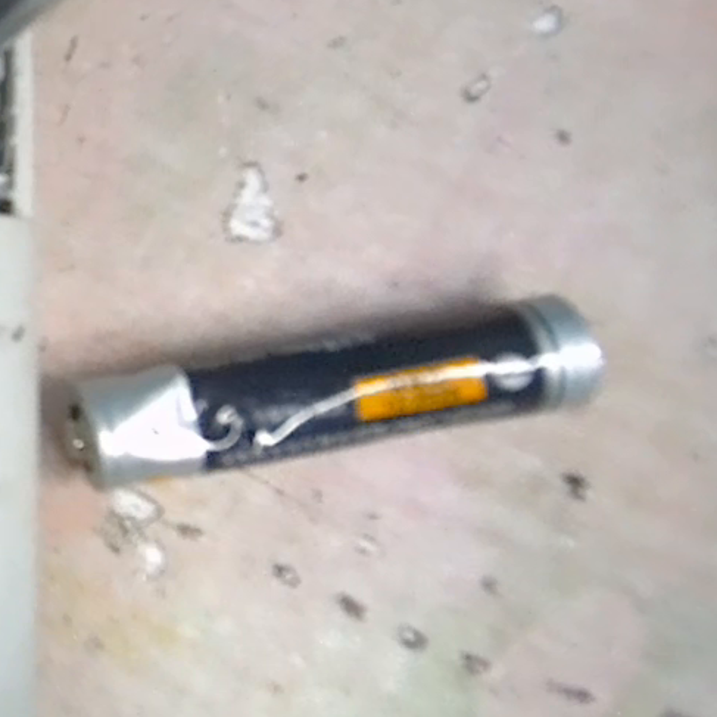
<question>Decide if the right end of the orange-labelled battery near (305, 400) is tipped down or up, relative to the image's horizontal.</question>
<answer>up</answer>
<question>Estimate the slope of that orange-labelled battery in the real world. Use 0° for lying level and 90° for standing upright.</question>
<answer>0°</answer>
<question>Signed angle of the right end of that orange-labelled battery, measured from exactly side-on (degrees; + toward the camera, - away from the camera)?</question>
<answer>-22</answer>
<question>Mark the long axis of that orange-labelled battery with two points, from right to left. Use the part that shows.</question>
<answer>(600, 342) and (69, 447)</answer>
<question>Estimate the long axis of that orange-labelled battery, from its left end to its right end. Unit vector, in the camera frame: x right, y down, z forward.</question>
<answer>(0.89, -0.22, 0.40)</answer>
